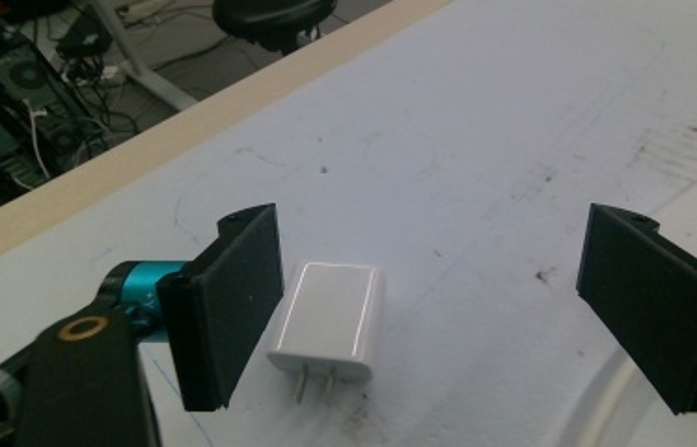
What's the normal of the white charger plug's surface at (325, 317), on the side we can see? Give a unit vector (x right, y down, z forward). [-0.10, -0.62, -0.78]
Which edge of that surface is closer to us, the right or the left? Right.
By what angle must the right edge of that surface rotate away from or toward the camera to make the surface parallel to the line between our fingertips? Turn it away from the camera by 1 degree.
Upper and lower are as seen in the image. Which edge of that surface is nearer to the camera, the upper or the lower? Lower.
